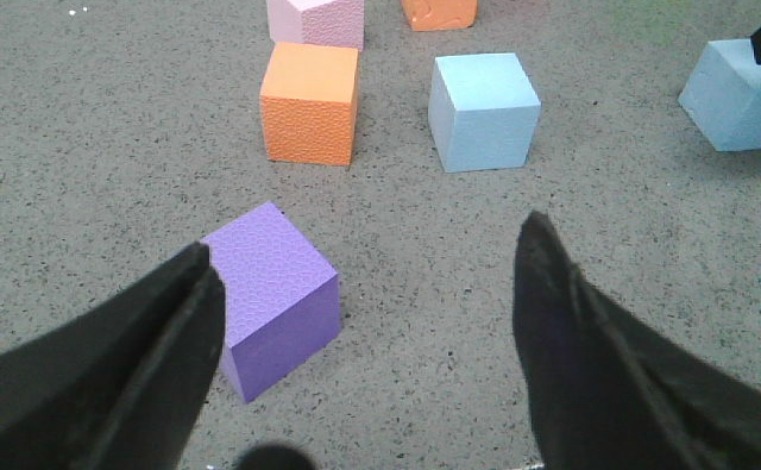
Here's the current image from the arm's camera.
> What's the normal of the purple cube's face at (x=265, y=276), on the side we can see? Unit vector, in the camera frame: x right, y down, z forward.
(0.05, -0.60, -0.80)
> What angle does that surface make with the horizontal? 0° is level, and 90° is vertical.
0°.
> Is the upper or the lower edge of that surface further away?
The upper edge.
